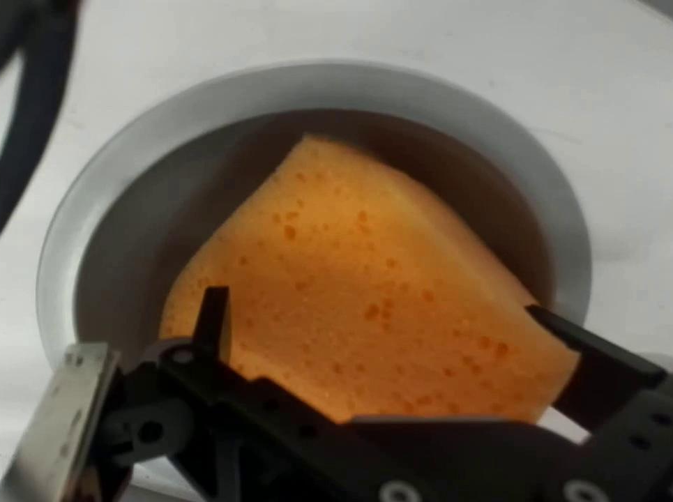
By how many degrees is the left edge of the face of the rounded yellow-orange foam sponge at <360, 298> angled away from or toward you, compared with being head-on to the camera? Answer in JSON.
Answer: {"direction": "away", "degrees": 6}
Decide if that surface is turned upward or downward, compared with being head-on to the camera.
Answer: Down.
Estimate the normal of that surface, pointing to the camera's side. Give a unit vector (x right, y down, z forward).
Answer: [-0.14, 0.14, -0.98]
